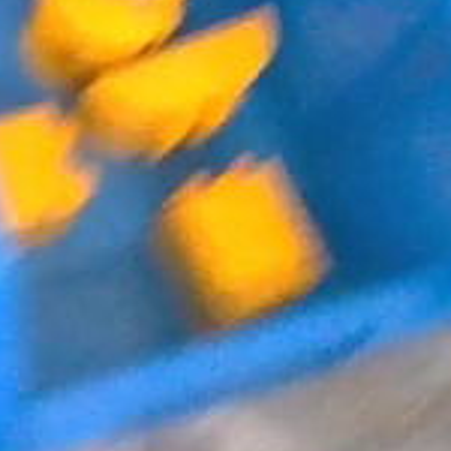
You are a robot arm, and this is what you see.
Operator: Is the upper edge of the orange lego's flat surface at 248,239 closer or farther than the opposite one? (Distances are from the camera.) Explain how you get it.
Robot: Normal (right, down, forward): [0.31, -0.33, -0.89]
Result: Farther.
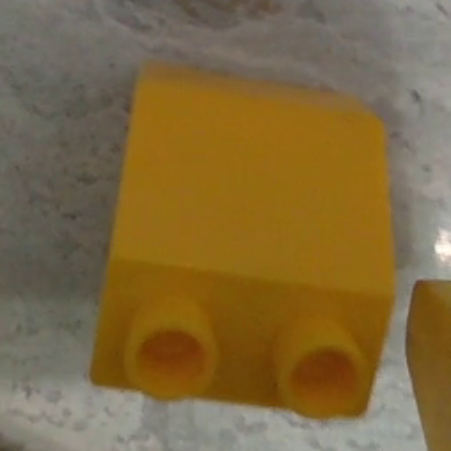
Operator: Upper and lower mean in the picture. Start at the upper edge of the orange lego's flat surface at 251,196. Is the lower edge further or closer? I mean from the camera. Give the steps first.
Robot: Normal (right, down, forward): [0.20, -0.45, -0.87]
Result: Closer.
